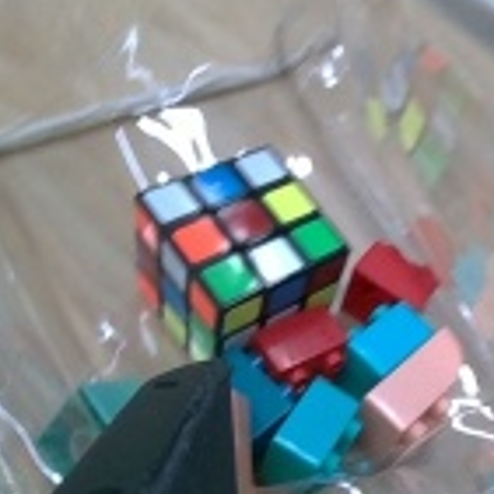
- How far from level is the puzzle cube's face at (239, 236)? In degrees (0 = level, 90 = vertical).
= 1°
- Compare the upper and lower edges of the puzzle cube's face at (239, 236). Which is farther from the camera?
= upper
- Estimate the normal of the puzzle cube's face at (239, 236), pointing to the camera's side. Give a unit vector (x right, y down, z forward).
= [0.11, -0.59, -0.80]
